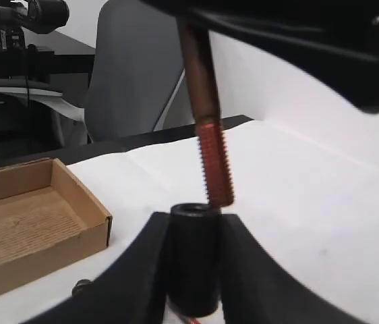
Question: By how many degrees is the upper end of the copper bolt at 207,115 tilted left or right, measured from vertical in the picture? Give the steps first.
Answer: Ends: upper 190,19; lower 224,206
Result: left by 10 degrees

